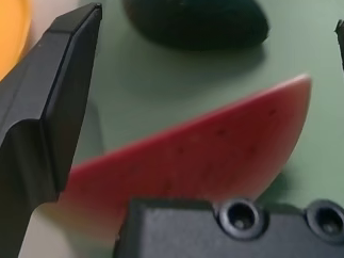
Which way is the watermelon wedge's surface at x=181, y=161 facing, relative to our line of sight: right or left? Right.
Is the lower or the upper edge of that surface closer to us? The upper edge.
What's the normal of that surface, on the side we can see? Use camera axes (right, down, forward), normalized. (0.23, 0.57, -0.79)
